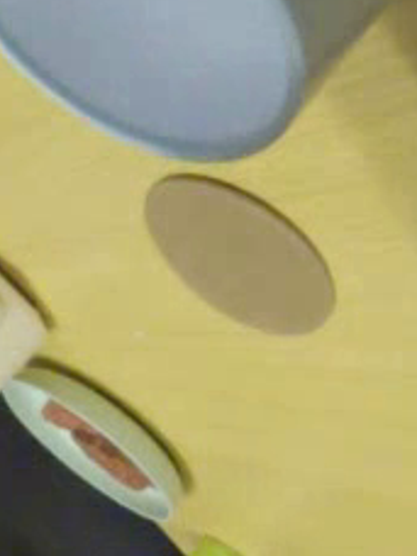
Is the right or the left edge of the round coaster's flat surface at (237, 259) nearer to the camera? right
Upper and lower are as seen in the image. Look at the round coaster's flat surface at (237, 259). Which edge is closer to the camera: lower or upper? upper
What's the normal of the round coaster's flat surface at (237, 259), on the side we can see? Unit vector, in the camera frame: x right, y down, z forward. [-0.54, 0.68, -0.49]
